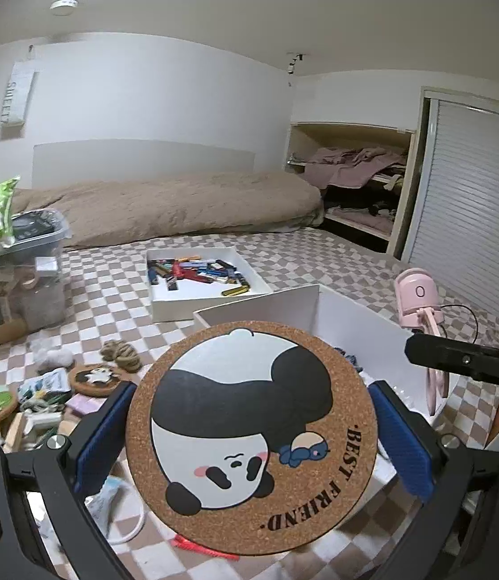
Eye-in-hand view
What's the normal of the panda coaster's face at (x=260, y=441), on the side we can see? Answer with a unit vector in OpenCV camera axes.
[0.03, -0.69, -0.73]
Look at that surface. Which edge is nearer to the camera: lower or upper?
The lower edge
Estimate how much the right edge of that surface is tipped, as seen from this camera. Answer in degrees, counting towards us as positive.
-4
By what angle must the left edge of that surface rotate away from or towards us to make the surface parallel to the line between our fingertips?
Turn it 1 degree away from us
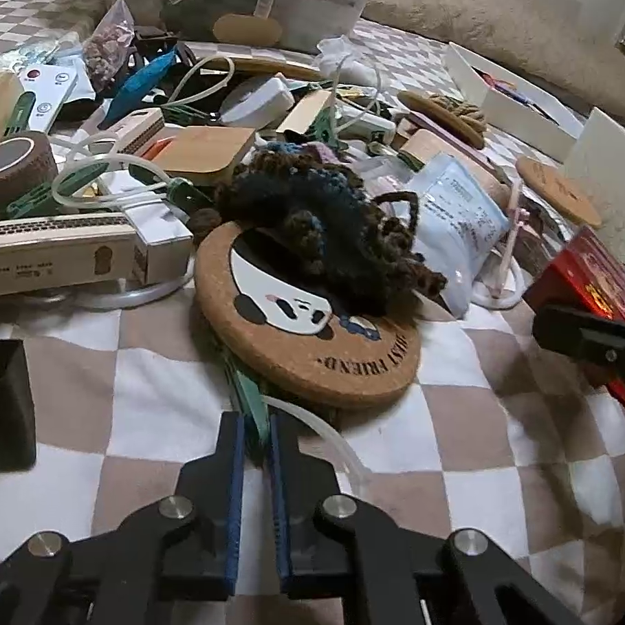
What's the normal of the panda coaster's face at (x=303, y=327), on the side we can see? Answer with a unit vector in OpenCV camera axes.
[0.46, -0.66, -0.59]
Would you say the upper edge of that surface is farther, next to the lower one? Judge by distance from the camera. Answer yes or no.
Yes
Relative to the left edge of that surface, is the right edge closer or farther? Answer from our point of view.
Farther
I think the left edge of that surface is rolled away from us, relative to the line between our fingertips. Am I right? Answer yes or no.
No
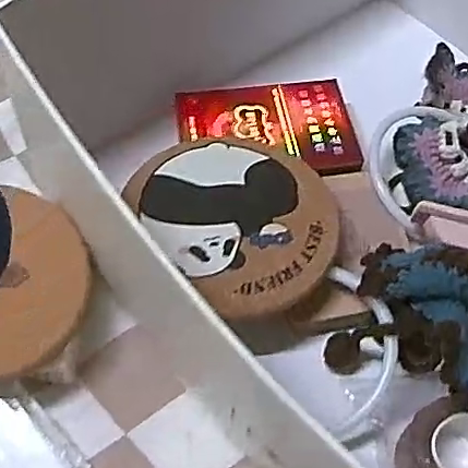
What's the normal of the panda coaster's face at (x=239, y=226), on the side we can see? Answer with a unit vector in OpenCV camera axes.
[0.03, -0.56, -0.83]
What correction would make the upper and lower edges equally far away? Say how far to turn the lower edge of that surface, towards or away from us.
Turn it 35 degrees away from us
